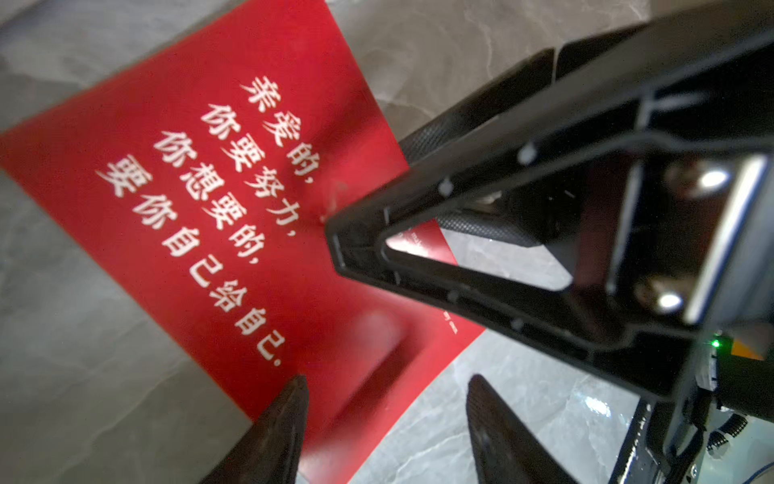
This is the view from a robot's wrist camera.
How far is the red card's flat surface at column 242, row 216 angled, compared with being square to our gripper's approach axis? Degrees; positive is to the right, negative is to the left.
28
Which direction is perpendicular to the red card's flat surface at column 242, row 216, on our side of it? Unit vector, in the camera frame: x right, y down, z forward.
[0.44, 0.02, -0.90]
